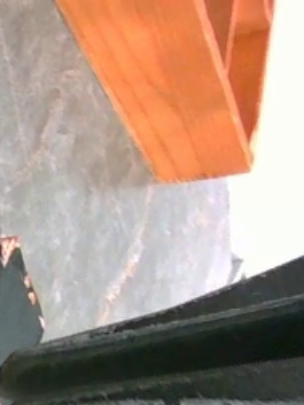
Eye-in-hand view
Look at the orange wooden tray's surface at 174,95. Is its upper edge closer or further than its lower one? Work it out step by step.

Normal (right, down, forward): (-0.09, 0.90, -0.43)
Result: closer

